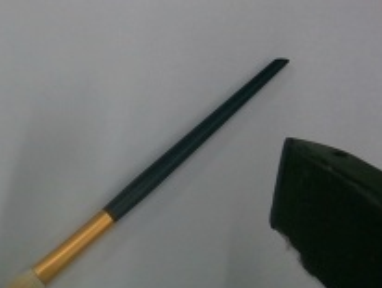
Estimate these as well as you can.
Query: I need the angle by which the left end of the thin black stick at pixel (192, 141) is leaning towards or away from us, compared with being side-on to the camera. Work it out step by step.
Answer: Ends: left (109, 215); right (285, 57)
Axis, right to left (right, down, forward): x=-0.66, y=0.62, z=-0.43
Result: 28 degrees towards.
